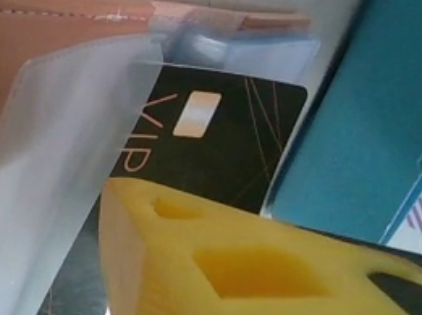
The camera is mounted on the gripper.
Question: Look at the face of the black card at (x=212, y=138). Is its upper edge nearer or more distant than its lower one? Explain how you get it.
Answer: Normal (right, down, forward): [0.56, 0.56, -0.61]
Result: nearer

